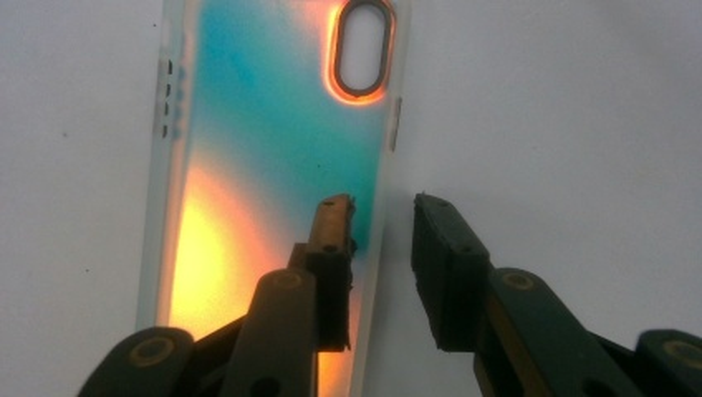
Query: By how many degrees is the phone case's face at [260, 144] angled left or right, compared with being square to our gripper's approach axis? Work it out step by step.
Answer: Normal (right, down, forward): [-0.07, 0.06, -1.00]
Fingers: [-0.01, -0.31, 0.95]
Result: left by 4°
